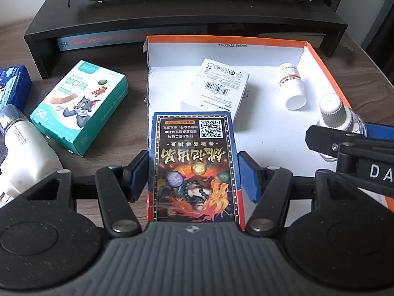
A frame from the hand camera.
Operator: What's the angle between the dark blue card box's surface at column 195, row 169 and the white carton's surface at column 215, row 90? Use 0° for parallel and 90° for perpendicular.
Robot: 4°.
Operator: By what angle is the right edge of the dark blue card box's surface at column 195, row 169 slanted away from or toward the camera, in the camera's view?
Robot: Away by 2°.
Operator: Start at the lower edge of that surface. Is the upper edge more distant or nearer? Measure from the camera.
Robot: More distant.
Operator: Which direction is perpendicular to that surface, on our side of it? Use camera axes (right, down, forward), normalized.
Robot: [0.03, -0.44, -0.90]
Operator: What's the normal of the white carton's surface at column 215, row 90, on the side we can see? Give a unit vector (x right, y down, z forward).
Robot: [0.10, -0.46, -0.88]
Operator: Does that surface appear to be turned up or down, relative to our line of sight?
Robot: Up.
